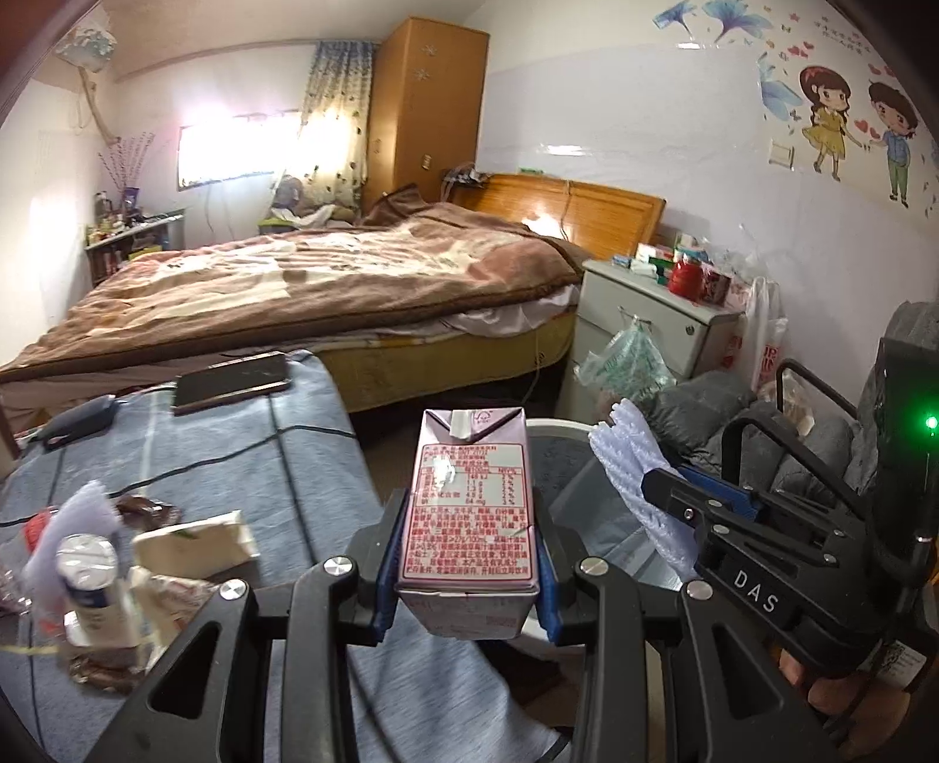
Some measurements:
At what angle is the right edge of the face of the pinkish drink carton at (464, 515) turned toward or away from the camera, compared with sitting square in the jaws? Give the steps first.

Normal (right, down, forward): x=-0.05, y=-0.79, z=-0.62
Line between the fingertips: x=1.00, y=0.01, z=0.03
Result: Toward by 4°.

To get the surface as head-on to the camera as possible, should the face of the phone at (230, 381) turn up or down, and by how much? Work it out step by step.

Normal (right, down, forward): x=0.16, y=-0.81, z=-0.56
Result: Turn it down by 57°.

